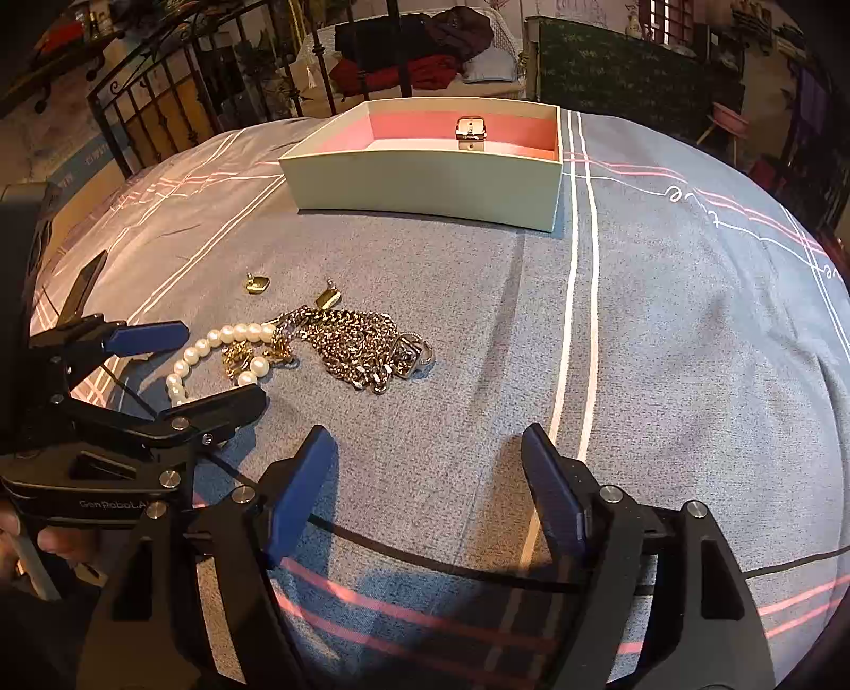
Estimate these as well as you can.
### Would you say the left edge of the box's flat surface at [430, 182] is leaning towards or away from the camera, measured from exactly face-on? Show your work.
Normal (right, down, forward): (-0.32, 0.80, -0.51)
Result: Away

